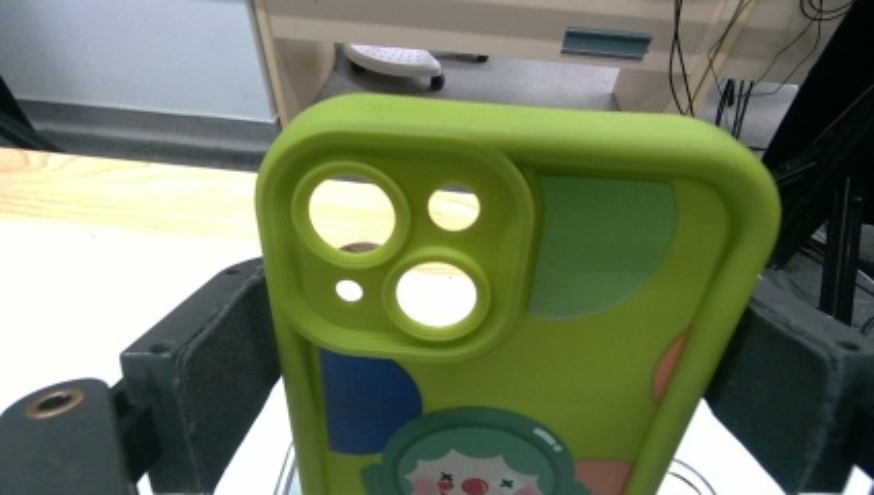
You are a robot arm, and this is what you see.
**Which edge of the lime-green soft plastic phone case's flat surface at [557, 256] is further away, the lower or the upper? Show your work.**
Normal (right, down, forward): x=-0.05, y=0.49, z=-0.87
Result: lower

